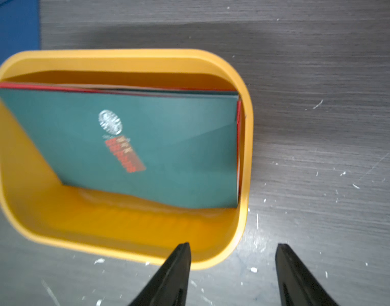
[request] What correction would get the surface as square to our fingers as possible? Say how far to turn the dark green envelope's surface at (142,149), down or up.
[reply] turn it 5 degrees up
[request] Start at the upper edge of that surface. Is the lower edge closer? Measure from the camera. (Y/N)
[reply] N
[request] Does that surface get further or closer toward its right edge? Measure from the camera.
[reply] closer
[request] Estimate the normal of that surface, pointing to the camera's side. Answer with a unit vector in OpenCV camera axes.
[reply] x=-0.36, y=0.51, z=-0.78
